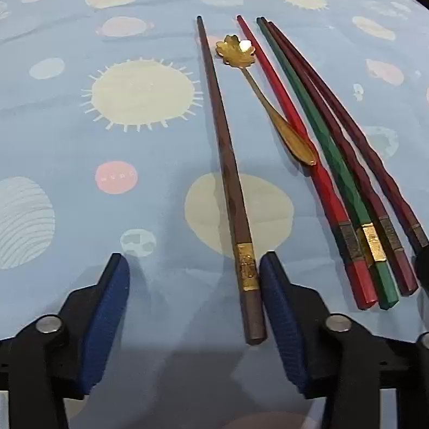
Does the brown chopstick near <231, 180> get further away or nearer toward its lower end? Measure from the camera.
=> nearer
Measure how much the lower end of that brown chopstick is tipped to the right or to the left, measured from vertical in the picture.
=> 10 deg to the right
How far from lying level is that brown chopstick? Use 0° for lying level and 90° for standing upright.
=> 1 deg
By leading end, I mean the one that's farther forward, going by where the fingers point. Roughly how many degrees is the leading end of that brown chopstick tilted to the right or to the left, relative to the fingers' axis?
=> 5 deg to the left
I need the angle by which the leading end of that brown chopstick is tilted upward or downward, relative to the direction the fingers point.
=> 36 deg upward
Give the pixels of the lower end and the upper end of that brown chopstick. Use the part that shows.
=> <257, 344> and <198, 16>
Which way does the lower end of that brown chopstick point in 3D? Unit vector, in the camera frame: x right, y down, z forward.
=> (0.11, 0.85, -0.51)
